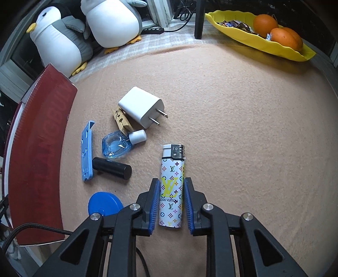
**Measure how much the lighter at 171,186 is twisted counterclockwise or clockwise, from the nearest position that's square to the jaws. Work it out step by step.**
Ends: upper 173,144; lower 170,227
Axis, lower to upper (right, down, forward): x=0.04, y=-0.94, z=0.34
Fingers: x=0.01, y=-0.19, z=0.98
Result: clockwise by 2 deg

